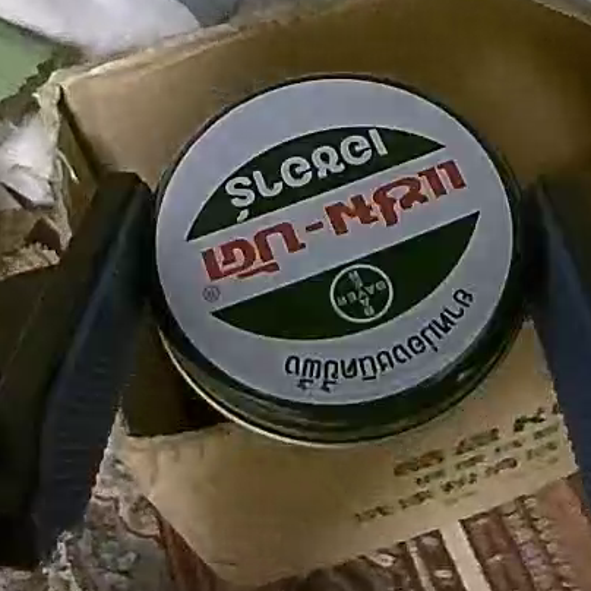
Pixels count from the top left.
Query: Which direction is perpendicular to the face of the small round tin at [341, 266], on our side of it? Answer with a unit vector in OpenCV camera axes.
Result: [-0.03, -0.32, -0.95]
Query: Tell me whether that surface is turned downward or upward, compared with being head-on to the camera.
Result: up
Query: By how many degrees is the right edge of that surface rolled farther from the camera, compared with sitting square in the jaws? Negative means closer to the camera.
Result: 0
